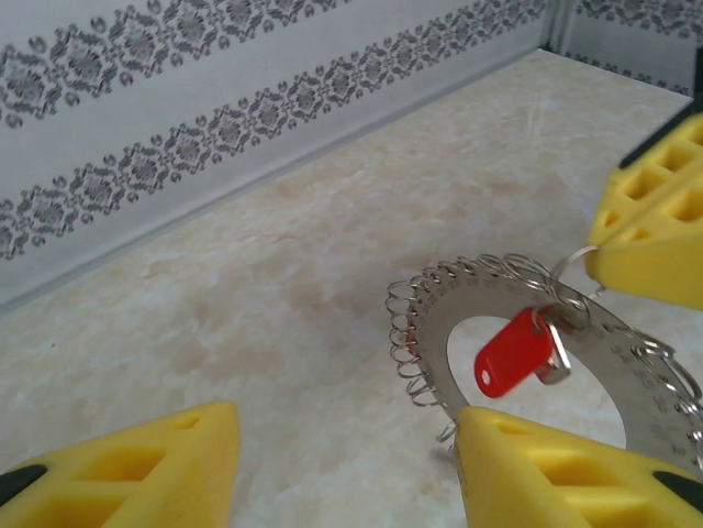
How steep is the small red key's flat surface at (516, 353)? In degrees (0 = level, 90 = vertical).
69 degrees
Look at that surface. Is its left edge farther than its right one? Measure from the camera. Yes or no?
Yes
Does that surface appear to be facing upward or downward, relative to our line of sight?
Down
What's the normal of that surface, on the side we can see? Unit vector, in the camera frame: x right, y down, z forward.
(-0.89, 0.11, -0.44)
